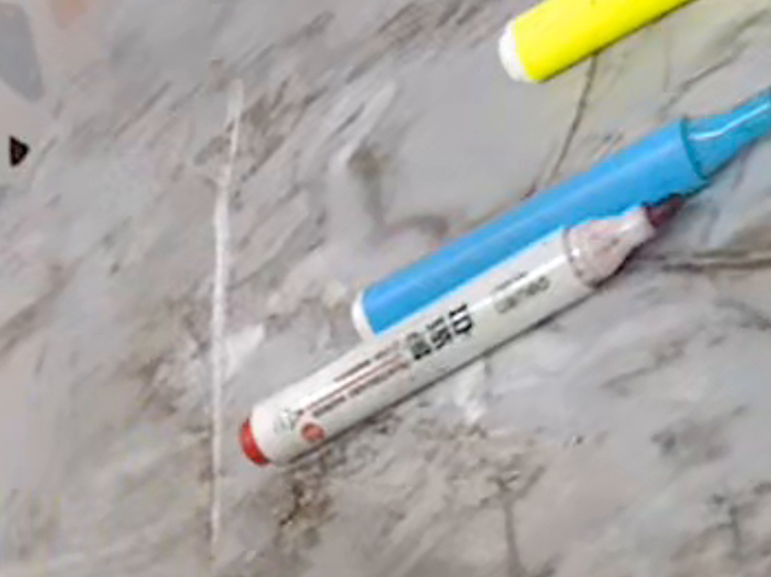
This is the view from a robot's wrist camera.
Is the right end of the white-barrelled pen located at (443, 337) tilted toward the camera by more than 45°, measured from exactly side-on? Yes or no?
No.
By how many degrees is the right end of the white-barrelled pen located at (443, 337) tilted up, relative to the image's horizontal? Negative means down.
30
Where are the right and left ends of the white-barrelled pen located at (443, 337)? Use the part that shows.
(654, 216) and (245, 450)
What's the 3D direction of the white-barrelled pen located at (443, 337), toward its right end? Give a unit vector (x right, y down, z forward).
(0.77, -0.42, -0.49)
